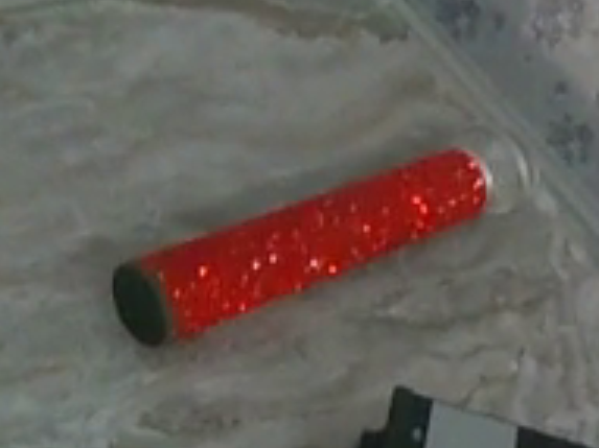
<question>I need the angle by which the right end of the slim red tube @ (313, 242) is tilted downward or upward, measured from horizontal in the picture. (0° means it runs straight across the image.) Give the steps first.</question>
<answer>Ends: right (487, 174); left (120, 317)
Result: Up by 21 deg</answer>
